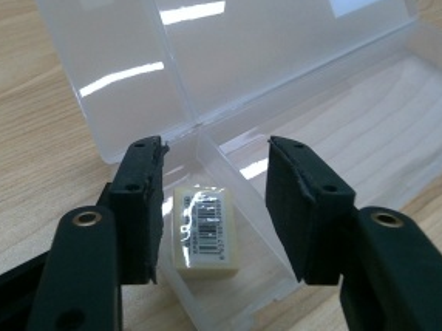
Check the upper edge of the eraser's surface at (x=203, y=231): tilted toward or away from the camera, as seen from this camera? away
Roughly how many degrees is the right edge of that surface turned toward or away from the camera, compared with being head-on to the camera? 6 deg away
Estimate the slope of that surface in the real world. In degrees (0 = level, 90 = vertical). 2 deg
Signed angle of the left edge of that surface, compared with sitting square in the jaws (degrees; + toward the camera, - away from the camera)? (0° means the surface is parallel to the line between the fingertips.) 3
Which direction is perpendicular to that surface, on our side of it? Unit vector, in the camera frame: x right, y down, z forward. (0.14, -0.52, -0.84)
